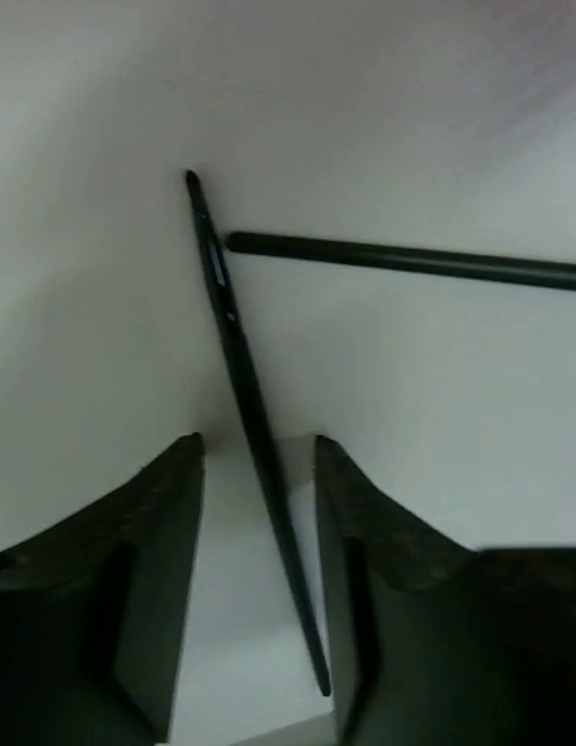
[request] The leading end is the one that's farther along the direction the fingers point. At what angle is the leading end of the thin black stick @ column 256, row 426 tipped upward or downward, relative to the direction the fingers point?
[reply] Up by 68°.
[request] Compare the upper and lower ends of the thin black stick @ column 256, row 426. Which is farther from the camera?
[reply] Lower.
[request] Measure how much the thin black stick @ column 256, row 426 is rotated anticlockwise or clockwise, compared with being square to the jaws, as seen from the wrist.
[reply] Anticlockwise by 12°.
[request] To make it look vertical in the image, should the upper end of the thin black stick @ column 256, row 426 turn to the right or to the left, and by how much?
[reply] Turn it right by 15°.
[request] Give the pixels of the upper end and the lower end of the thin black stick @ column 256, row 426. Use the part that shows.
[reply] column 190, row 171 and column 327, row 695
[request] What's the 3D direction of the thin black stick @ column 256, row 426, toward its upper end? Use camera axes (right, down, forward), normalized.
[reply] x=-0.19, y=-0.87, z=-0.46
